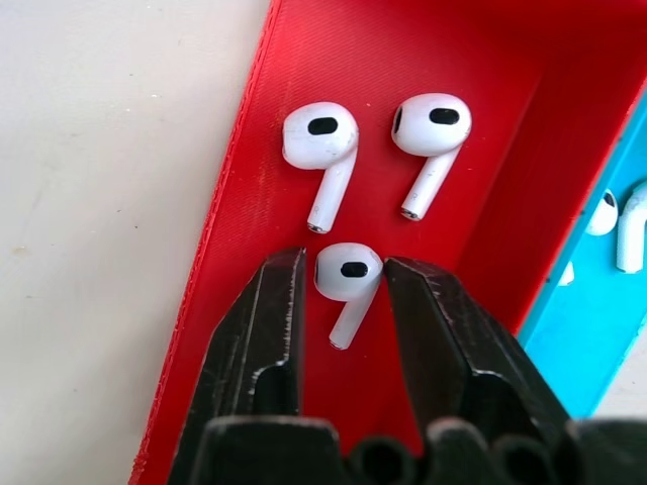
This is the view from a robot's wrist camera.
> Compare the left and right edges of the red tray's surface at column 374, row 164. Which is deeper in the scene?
The right edge.
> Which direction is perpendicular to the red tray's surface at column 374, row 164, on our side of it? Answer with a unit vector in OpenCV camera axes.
(0.15, 0.29, -0.94)
